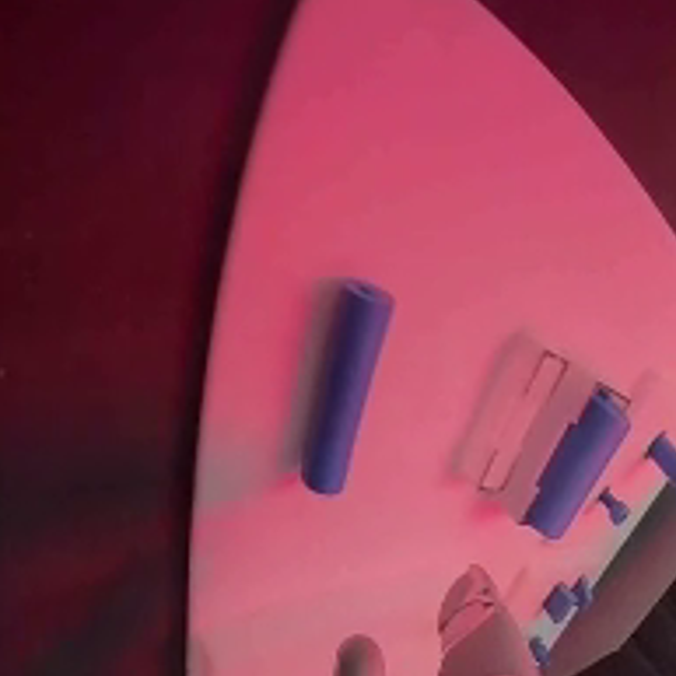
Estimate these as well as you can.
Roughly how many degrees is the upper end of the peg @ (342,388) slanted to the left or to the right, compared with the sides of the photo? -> 15° to the right
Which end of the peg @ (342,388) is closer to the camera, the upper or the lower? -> The upper end
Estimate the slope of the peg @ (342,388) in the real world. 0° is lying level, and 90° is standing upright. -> 0°
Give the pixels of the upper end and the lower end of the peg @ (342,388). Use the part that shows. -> (373,283) and (316,493)
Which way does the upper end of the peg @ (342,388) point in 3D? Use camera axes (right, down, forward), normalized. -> x=0.29, y=-0.91, z=-0.30
